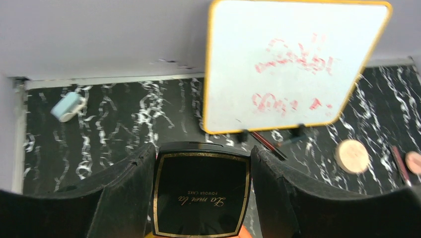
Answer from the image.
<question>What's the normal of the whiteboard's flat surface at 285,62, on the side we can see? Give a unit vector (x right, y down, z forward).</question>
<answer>x=0.20, y=0.57, z=-0.79</answer>
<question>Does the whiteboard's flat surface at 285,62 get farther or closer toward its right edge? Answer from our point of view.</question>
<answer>Farther.</answer>
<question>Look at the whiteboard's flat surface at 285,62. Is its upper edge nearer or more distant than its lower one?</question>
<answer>Nearer.</answer>
